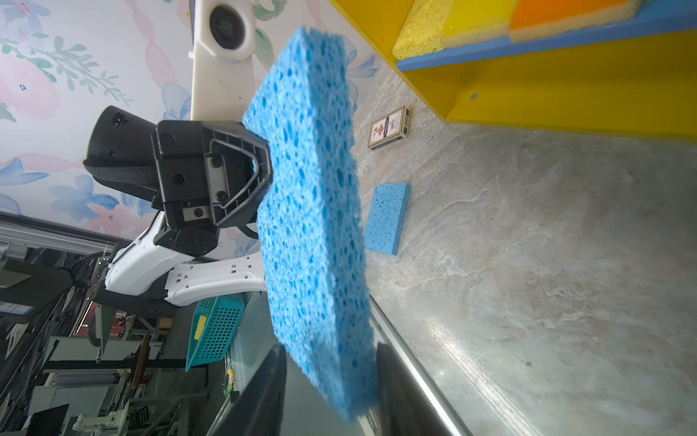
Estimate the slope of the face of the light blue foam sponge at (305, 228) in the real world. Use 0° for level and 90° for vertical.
26°
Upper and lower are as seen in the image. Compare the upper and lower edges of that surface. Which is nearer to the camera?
Upper
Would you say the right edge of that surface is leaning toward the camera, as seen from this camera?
Yep
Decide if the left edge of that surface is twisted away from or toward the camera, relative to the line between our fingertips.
Away
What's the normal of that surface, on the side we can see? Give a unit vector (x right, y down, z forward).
x=-0.80, y=0.15, z=-0.58
